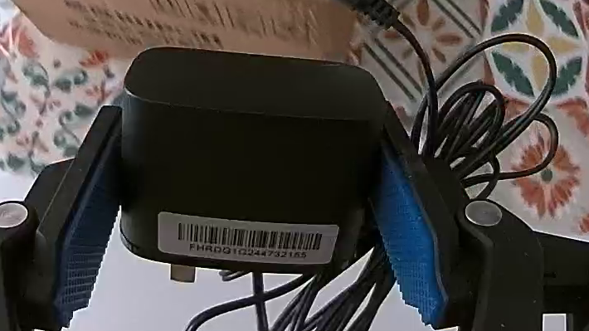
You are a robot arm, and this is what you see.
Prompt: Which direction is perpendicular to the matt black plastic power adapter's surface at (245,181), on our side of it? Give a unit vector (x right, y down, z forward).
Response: [0.10, 0.52, -0.85]

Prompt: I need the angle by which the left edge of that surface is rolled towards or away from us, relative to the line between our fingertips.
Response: 0 deg

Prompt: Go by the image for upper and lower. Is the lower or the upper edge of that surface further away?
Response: lower

